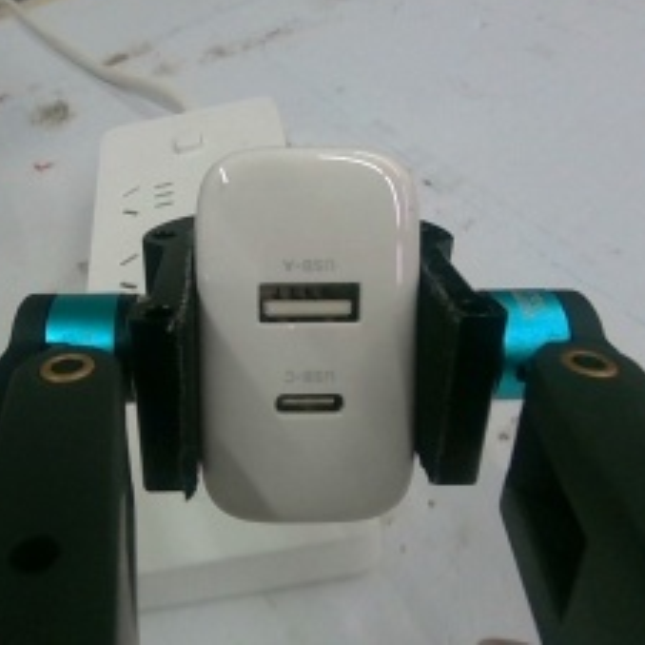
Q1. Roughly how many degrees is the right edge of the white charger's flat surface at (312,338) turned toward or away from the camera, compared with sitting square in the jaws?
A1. 4° toward the camera

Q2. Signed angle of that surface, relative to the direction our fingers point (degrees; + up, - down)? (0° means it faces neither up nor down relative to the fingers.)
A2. 11

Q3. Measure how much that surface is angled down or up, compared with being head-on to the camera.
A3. 10° down

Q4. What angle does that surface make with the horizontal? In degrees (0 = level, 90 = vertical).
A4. 48°

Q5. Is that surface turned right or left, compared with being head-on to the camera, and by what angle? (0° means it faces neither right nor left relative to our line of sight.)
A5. 3° right

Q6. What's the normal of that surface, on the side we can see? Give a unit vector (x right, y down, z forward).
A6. [0.06, 0.15, -0.99]

